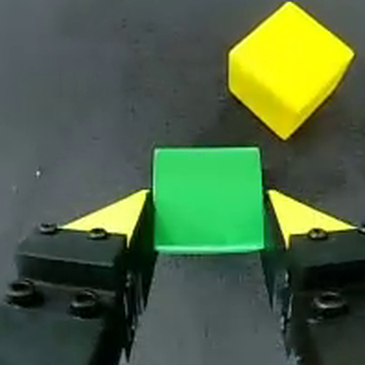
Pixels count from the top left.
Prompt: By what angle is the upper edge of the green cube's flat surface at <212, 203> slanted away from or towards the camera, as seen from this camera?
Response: 4 degrees away.

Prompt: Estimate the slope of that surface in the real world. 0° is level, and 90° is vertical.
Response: 4 degrees.

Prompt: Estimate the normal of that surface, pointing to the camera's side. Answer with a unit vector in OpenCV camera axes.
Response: (-0.07, -0.12, -0.99)

